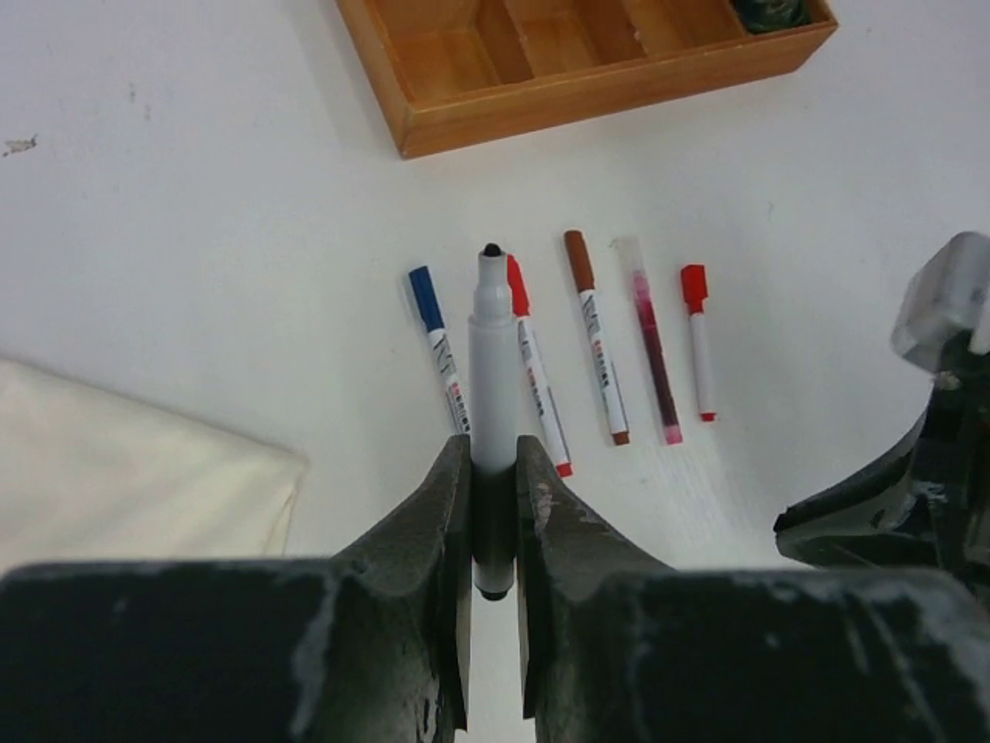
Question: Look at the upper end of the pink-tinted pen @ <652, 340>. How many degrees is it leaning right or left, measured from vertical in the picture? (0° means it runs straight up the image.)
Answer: Left by 13°

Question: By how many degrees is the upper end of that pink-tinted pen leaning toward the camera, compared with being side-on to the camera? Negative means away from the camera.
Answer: -15

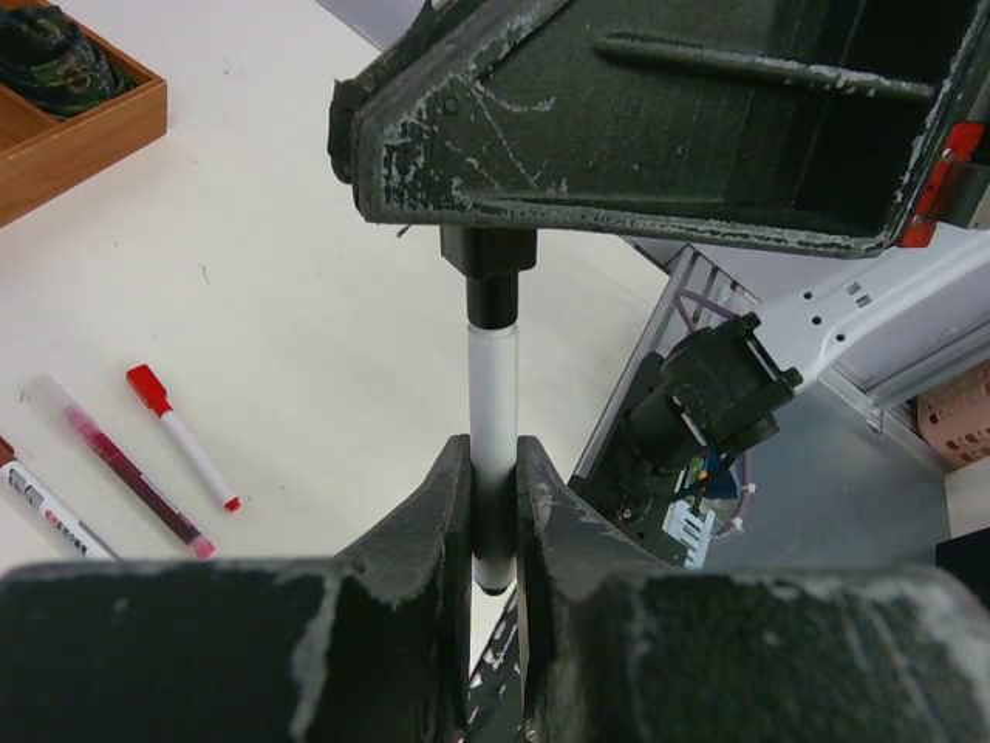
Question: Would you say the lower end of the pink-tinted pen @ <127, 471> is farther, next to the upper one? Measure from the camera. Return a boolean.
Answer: False

